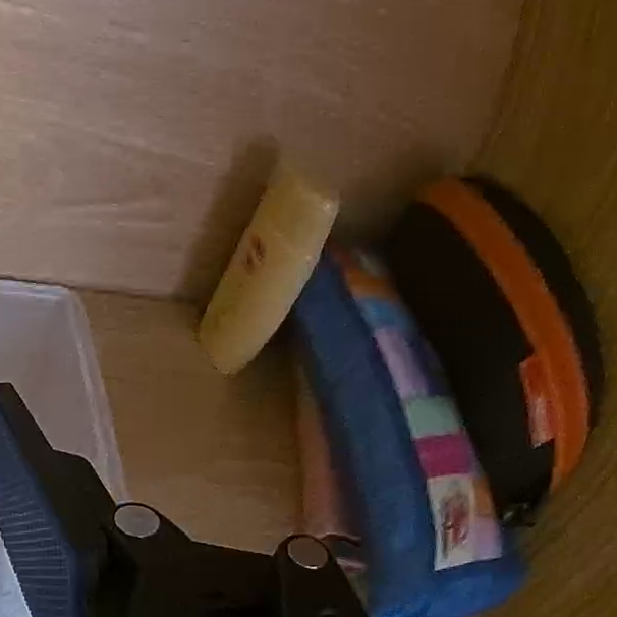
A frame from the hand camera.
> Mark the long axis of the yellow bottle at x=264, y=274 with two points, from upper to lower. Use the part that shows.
x=310, y=178 and x=211, y=366
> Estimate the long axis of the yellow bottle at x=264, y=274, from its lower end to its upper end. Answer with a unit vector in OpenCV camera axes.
x=0.49, y=-0.72, z=-0.48
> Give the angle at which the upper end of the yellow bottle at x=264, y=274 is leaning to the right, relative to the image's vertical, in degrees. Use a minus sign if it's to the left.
28
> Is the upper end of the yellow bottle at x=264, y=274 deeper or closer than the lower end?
closer
